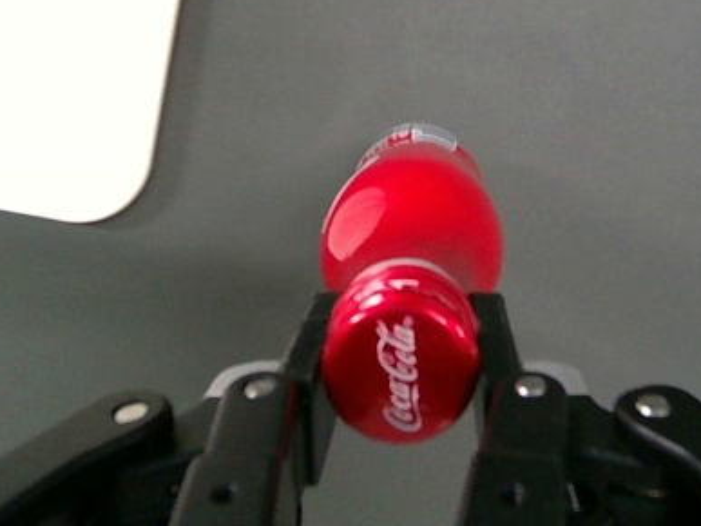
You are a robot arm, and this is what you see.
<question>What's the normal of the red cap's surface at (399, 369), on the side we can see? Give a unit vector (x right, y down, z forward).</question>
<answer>x=-0.20, y=0.43, z=-0.88</answer>
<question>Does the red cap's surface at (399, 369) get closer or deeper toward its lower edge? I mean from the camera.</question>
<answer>Deeper.</answer>
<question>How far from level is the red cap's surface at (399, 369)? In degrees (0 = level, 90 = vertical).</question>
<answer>13 degrees.</answer>
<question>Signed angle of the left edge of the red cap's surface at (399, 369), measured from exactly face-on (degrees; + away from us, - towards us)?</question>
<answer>9</answer>
